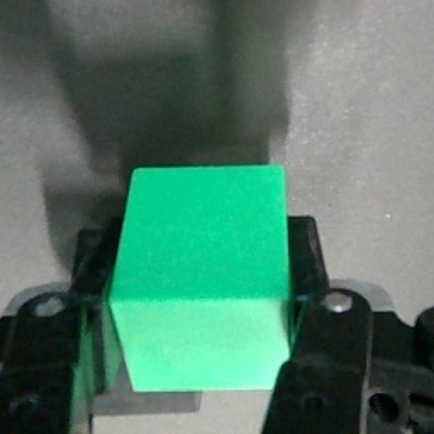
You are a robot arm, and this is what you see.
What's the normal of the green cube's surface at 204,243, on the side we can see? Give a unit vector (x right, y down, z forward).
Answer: (-0.03, -0.64, -0.77)
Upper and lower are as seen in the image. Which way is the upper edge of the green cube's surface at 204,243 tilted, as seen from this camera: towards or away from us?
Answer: Away.
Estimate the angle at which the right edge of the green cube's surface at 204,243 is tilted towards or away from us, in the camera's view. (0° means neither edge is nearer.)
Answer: Towards by 3 degrees.
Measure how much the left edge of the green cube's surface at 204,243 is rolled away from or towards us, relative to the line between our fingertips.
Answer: Towards by 1 degree.
